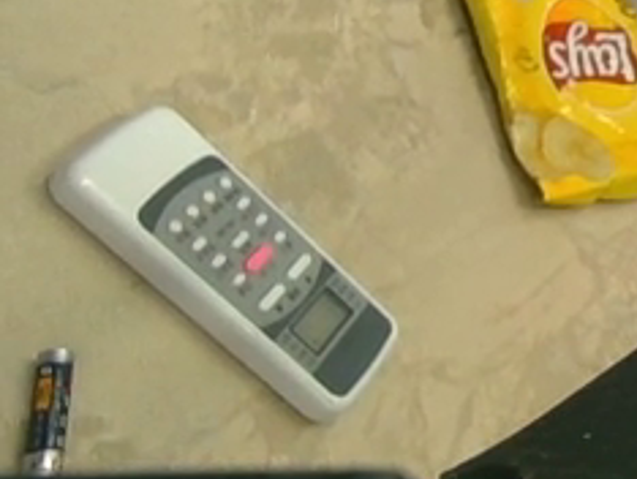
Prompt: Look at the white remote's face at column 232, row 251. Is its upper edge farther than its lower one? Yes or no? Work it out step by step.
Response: Normal (right, down, forward): x=0.56, y=-0.39, z=-0.73
Result: Yes

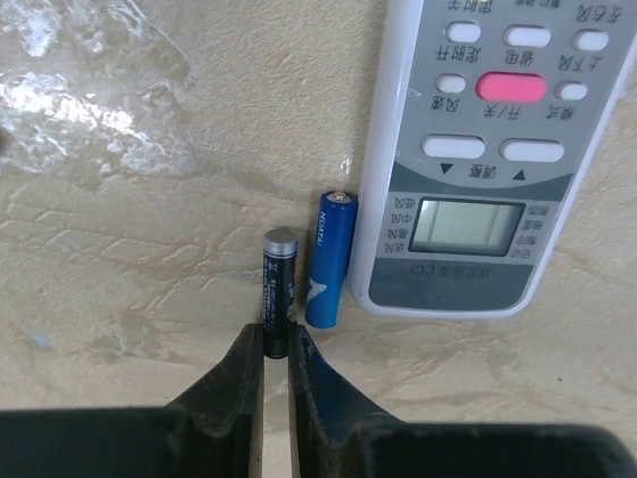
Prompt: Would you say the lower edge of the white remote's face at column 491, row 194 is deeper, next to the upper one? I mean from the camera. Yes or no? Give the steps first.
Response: Normal (right, down, forward): x=0.07, y=0.48, z=-0.87
Result: Yes

